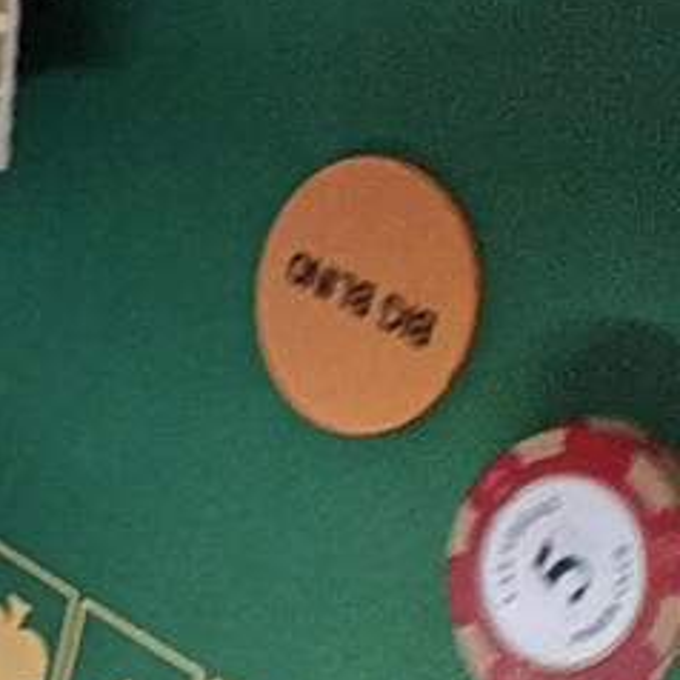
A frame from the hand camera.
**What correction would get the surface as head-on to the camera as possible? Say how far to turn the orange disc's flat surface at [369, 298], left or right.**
turn it right by 33 degrees

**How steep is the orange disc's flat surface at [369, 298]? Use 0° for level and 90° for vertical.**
1 degree

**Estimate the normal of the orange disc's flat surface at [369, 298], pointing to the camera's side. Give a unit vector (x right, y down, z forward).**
x=-0.57, y=0.01, z=-0.82

